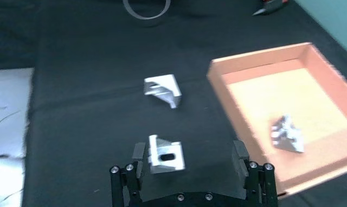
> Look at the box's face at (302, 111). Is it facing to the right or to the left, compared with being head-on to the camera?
to the right
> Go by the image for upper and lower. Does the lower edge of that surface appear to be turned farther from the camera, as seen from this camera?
no
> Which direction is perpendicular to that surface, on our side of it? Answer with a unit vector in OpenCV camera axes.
x=0.13, y=-0.49, z=-0.86
